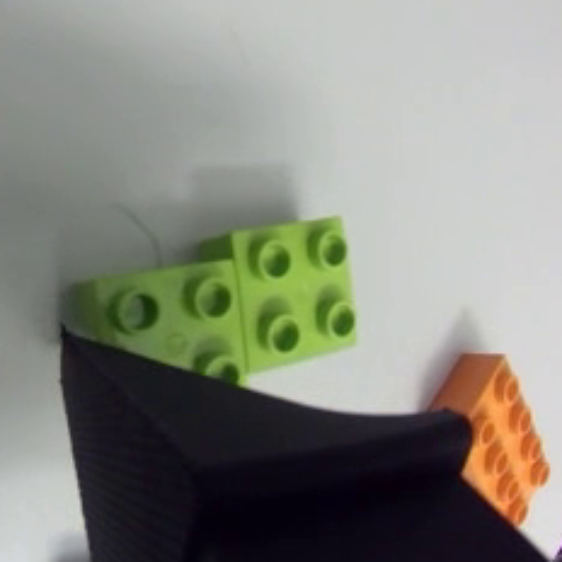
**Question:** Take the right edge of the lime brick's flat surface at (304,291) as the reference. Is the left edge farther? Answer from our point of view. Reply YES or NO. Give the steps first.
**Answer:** Normal (right, down, forward): [0.51, -0.02, -0.86]
Result: NO

